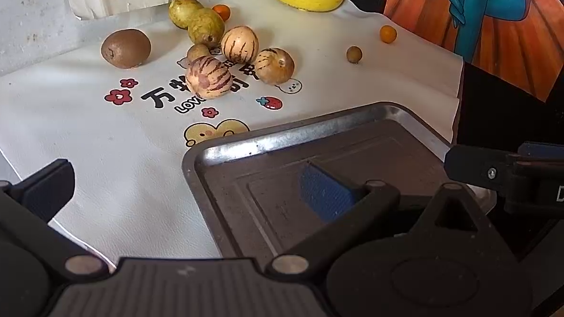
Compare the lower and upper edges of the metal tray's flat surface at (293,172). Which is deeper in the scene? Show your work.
Normal (right, down, forward): x=0.21, y=-0.70, z=-0.68
Result: the upper edge
